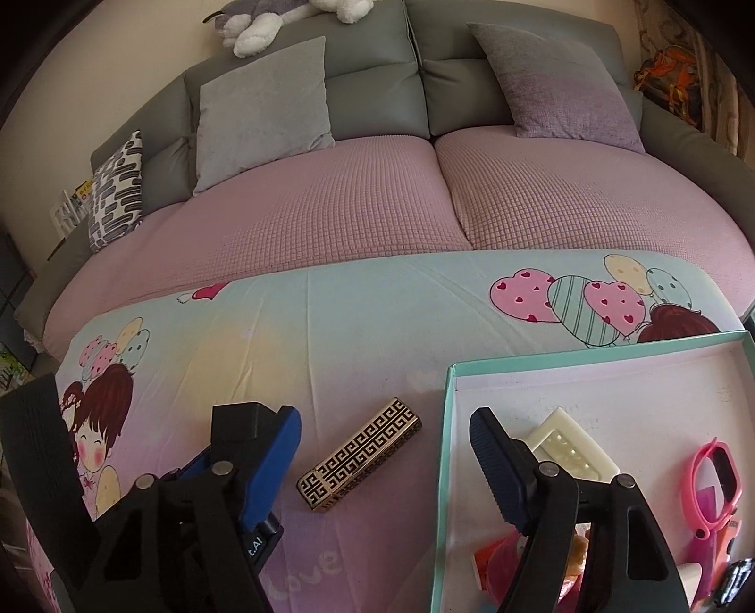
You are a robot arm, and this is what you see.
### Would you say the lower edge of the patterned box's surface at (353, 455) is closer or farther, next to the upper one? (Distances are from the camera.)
Closer

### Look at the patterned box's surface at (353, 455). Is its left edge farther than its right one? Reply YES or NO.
YES

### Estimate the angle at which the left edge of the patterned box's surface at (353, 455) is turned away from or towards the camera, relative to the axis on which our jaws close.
14° away

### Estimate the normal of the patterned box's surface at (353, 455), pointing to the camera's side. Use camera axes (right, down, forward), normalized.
[-0.25, -0.67, -0.70]

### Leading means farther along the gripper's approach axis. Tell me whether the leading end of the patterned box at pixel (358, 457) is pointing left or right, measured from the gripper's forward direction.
Right

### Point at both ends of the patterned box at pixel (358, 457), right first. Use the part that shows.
(410, 409) and (305, 502)

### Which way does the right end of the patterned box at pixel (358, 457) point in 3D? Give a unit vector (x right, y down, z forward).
[0.73, -0.60, 0.31]

